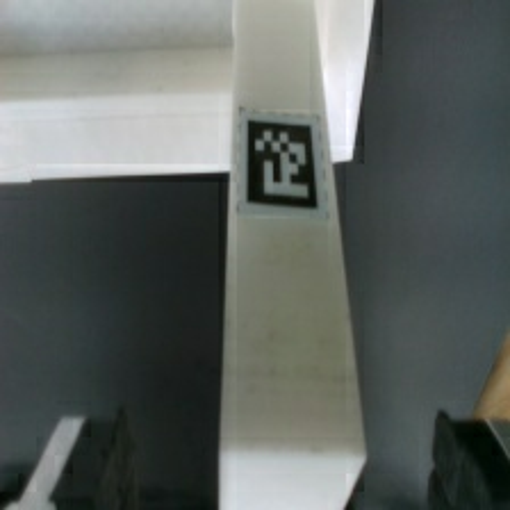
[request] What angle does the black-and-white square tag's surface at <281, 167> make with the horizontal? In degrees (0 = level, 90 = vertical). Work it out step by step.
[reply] Normal (right, down, forward): (0.06, -0.64, -0.77)
Up: (0.03, 0.71, -0.70)
Result: 85°.
